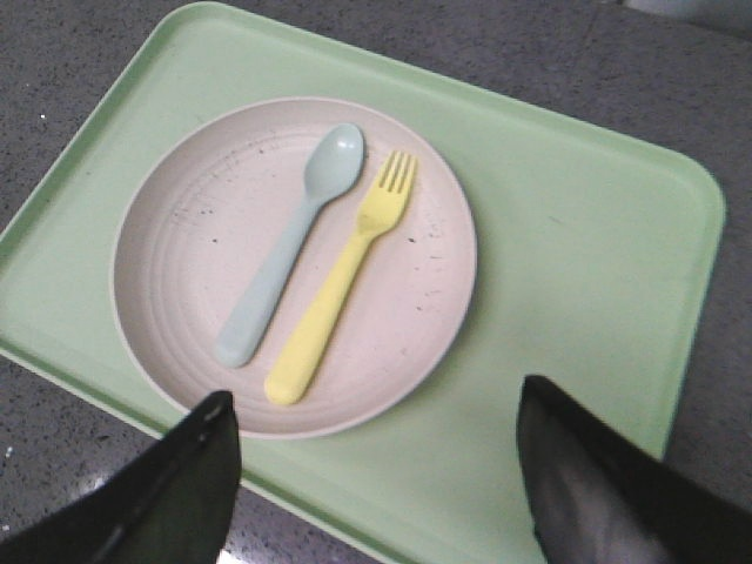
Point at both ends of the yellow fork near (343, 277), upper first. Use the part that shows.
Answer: (410, 154) and (274, 402)
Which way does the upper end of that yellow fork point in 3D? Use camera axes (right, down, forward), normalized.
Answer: [0.44, -0.84, 0.32]
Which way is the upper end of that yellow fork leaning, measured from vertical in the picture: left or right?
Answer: right
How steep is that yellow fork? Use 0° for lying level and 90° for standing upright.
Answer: 2°
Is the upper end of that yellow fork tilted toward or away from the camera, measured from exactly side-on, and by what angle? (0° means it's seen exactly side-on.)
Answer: away by 19°
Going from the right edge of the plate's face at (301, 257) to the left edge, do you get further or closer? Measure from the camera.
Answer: further
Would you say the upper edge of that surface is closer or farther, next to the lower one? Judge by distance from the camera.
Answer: farther
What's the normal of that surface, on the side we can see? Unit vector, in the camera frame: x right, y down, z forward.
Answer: [-0.07, -0.34, -0.94]
